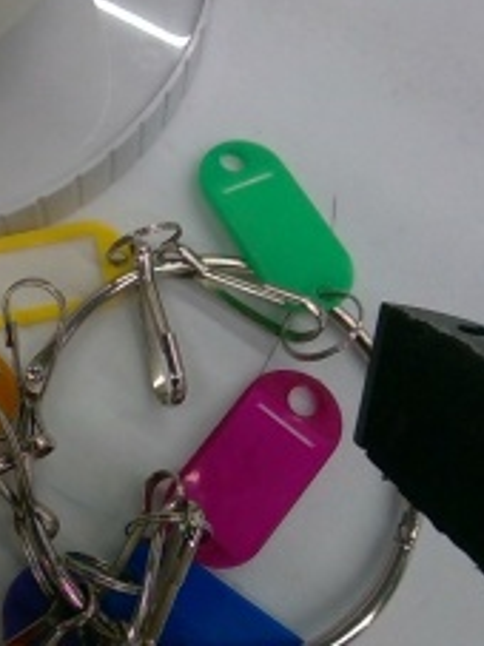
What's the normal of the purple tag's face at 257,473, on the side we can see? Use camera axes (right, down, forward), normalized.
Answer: (0.26, -0.25, -0.93)
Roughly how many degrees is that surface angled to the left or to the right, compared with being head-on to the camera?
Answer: Right by 17 degrees
